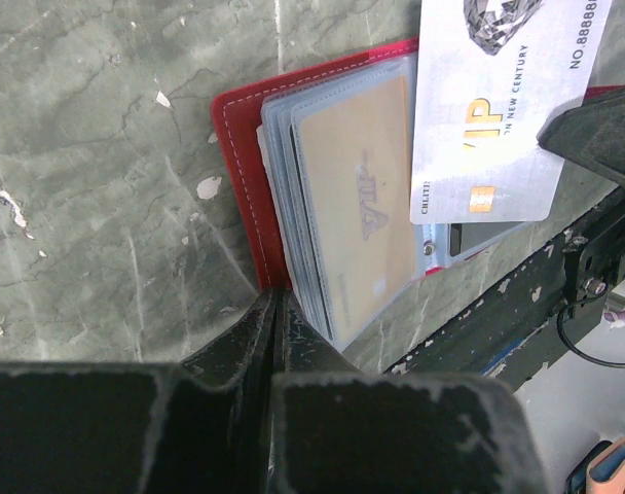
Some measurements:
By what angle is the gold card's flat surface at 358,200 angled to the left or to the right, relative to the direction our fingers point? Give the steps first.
Normal (right, down, forward): (0.62, 0.29, -0.73)
Fingers: (-0.02, -0.76, 0.65)
Result: Right by 40 degrees

